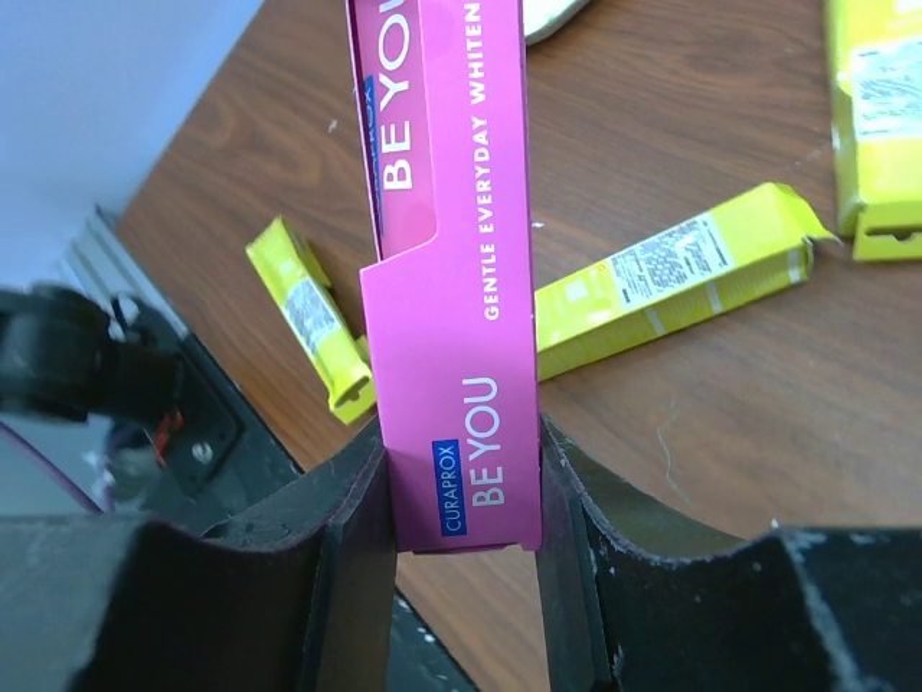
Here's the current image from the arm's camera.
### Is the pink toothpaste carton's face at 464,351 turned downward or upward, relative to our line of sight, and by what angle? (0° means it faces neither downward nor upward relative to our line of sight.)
15° down

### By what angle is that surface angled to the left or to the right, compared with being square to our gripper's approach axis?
2° right

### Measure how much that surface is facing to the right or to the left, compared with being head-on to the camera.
1° right

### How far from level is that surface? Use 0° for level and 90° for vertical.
43°

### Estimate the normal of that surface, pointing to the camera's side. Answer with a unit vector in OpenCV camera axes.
(0.01, 0.25, -0.97)

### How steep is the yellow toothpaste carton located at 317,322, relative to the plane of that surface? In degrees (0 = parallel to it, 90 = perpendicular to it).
45°

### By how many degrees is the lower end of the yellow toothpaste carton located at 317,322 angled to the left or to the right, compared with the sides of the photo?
29° right

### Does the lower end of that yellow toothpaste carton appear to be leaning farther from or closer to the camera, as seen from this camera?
Closer

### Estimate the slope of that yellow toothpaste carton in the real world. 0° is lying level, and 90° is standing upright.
1°

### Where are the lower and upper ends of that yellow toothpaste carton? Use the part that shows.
367,414 and 263,224

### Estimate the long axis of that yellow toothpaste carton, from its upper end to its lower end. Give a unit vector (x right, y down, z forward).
(0.49, 0.68, -0.54)

